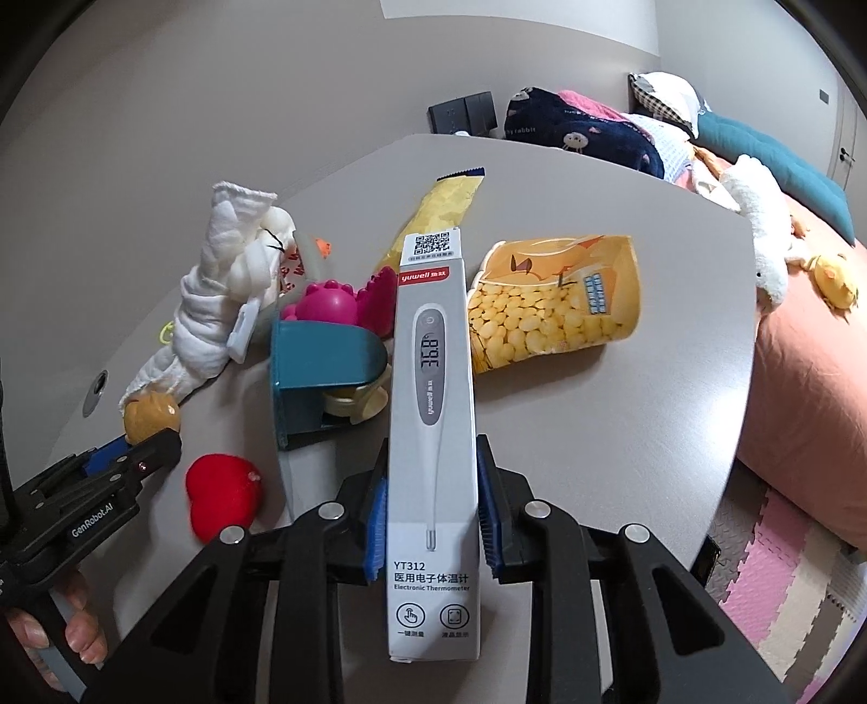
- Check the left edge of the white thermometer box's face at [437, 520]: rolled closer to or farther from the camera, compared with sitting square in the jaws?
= farther
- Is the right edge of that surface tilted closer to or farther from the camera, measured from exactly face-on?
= closer
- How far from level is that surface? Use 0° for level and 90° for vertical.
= 7 degrees
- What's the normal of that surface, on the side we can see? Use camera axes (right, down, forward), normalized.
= [-0.17, -0.51, -0.84]
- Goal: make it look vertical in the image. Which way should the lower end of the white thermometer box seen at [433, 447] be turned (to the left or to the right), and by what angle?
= turn it left by 1 degree
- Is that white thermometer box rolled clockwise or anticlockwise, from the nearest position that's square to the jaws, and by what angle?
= anticlockwise by 1 degree
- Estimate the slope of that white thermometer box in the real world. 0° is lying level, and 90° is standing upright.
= 8 degrees
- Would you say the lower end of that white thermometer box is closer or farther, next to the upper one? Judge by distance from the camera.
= closer
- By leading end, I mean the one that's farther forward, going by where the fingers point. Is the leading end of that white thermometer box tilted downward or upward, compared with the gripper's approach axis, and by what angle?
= up by 47 degrees
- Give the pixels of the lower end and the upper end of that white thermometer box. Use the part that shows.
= [437, 662] and [431, 228]
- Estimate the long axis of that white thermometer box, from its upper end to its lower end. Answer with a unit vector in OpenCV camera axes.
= [0.01, 0.86, -0.51]
